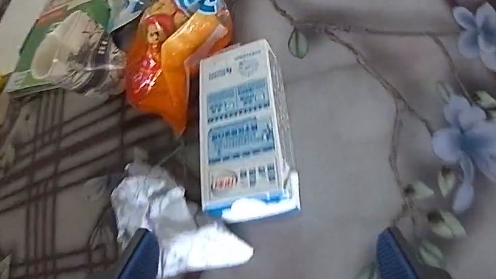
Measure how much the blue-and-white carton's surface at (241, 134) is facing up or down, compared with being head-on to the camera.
26° up
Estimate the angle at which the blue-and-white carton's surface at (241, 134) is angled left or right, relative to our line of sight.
24° left
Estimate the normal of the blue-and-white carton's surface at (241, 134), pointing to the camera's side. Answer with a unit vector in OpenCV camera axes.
x=-0.36, y=-0.40, z=-0.84
